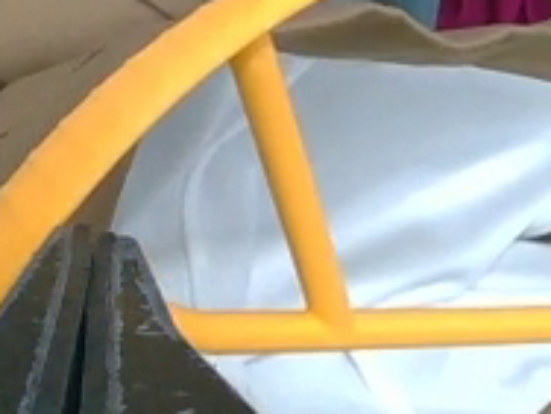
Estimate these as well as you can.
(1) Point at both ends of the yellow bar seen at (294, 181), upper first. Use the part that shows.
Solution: (247, 41) and (341, 323)
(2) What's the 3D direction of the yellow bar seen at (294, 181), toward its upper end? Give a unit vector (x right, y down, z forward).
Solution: [-0.27, -0.79, -0.55]
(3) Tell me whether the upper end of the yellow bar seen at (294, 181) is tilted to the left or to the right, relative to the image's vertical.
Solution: left
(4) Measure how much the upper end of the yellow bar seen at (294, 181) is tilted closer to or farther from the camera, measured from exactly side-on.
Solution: 33 deg closer
